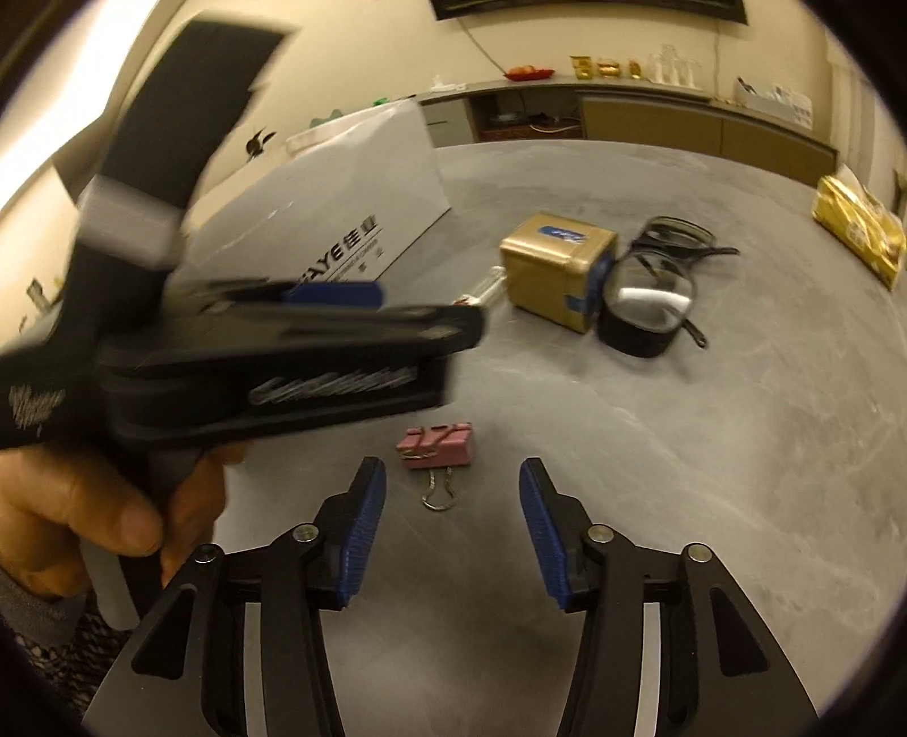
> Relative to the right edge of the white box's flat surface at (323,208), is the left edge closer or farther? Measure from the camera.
Closer.
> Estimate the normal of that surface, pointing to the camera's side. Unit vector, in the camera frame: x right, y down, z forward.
x=0.84, y=0.27, z=-0.47
